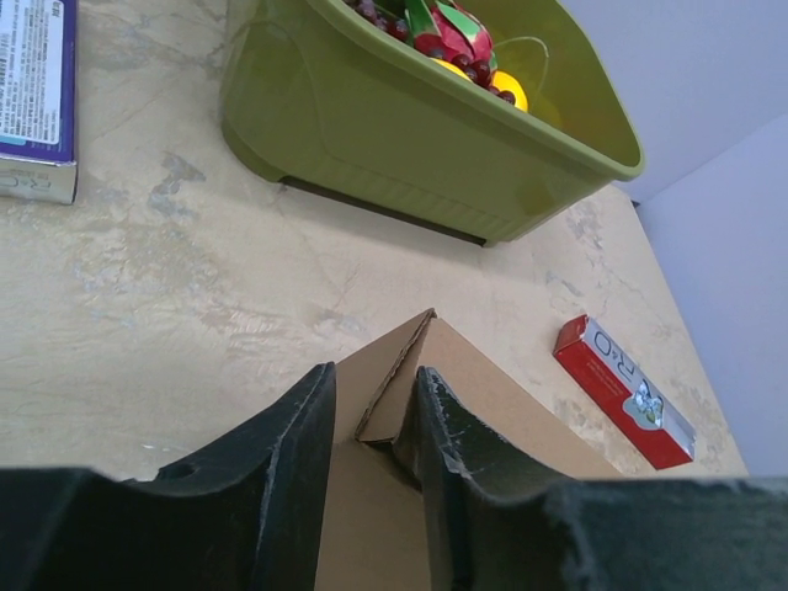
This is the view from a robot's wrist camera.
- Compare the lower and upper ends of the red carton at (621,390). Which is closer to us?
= the upper end
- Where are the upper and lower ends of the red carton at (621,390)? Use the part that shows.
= (563,325) and (686,464)
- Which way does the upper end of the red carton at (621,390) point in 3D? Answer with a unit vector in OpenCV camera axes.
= (-0.68, -0.73, -0.08)
